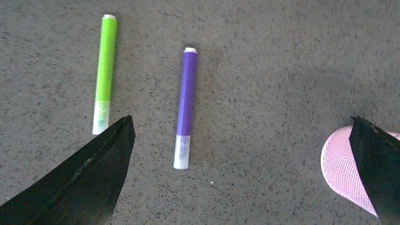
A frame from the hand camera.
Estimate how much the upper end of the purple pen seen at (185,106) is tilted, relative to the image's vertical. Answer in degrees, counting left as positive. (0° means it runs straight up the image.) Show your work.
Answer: Ends: upper (191,47); lower (180,169)
Result: -5
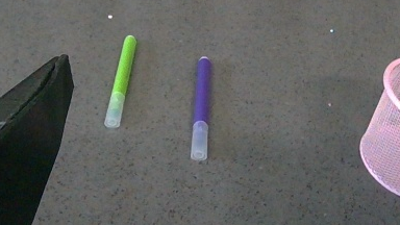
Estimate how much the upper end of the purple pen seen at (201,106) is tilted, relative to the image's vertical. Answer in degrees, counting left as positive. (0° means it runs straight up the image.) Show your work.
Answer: Ends: upper (205,56); lower (198,160)
Result: -4
